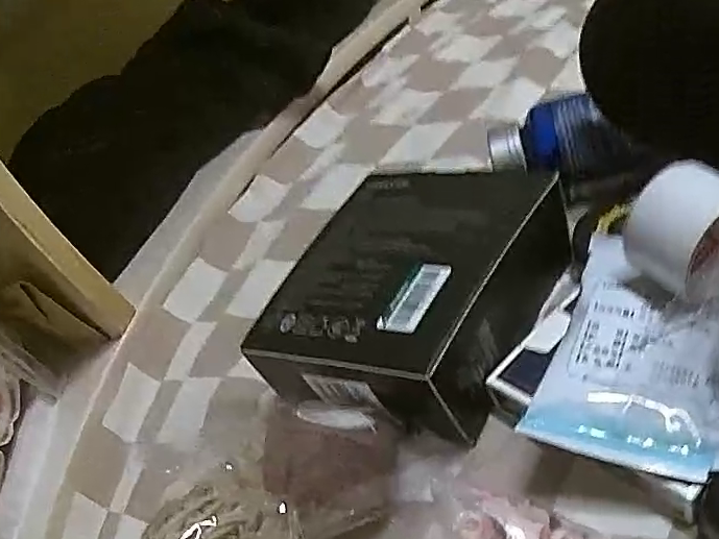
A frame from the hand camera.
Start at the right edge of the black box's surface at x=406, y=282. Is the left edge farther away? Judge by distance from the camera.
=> Yes.
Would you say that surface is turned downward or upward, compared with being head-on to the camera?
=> Upward.
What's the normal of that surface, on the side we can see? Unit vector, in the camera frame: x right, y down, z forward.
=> (-0.45, -0.68, -0.57)
